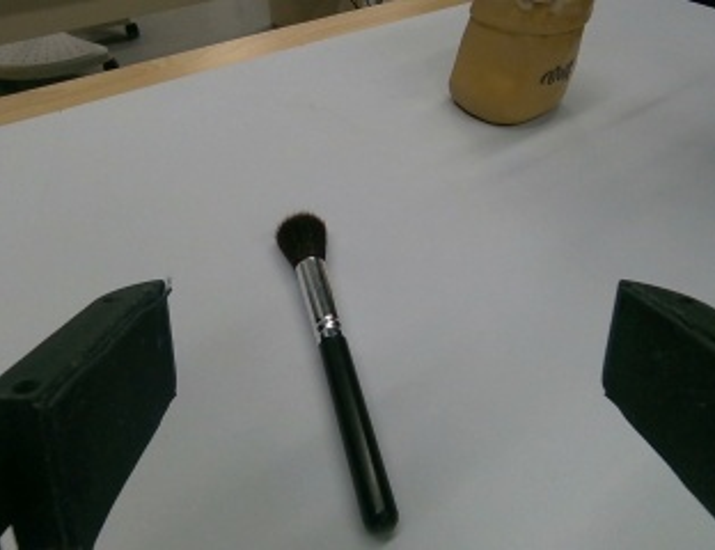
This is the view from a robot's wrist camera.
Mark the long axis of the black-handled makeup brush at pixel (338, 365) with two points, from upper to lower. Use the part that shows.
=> (295, 214) and (386, 533)
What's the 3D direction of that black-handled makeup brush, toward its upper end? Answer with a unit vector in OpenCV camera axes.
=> (-0.26, -0.71, 0.65)
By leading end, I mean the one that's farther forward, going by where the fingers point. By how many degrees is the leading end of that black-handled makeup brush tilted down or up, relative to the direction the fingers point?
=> 30° up
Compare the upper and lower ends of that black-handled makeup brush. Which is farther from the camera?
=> Upper
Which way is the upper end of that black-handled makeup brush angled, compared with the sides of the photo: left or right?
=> Left
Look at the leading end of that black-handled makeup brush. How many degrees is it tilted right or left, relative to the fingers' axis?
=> 16° left
